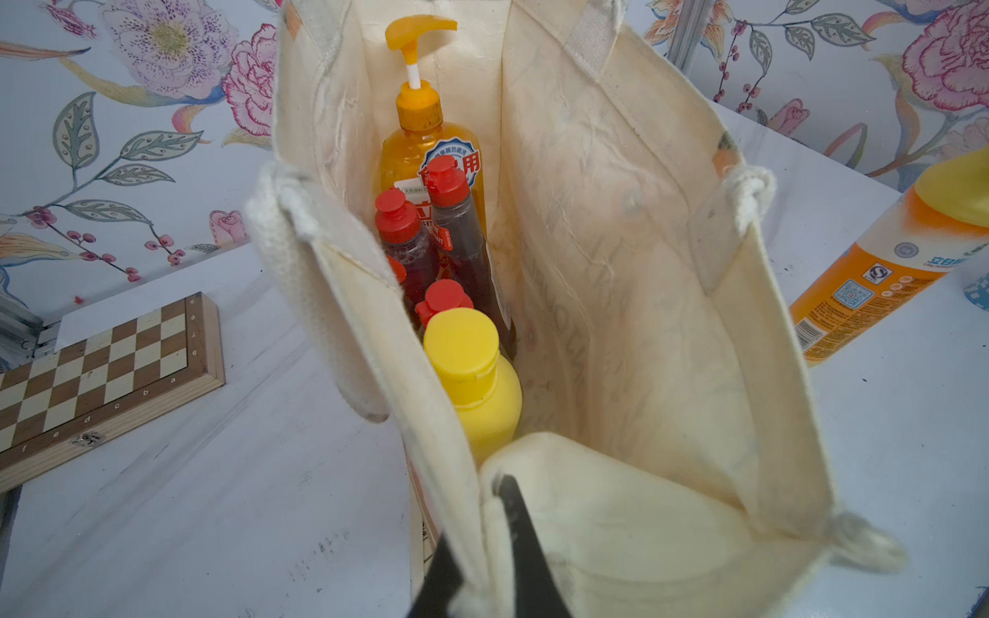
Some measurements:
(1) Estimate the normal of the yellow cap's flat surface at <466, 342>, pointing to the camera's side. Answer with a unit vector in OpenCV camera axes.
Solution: [-0.01, -0.49, -0.87]
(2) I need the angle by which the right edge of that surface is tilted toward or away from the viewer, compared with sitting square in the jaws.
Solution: 1° toward.
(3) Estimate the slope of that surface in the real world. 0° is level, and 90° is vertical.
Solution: 7°.
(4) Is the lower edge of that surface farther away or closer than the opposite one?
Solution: Closer.
